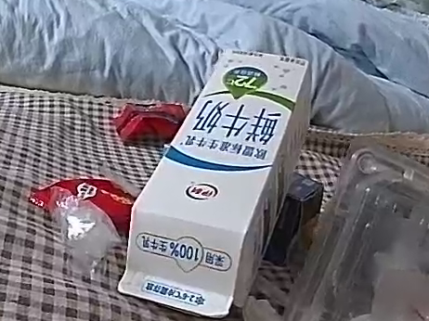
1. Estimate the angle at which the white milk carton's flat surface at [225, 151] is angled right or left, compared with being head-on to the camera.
2 degrees left
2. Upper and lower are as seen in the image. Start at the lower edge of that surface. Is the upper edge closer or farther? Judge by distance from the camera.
farther
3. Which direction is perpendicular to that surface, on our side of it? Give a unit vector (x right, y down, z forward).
(-0.04, -0.76, -0.65)
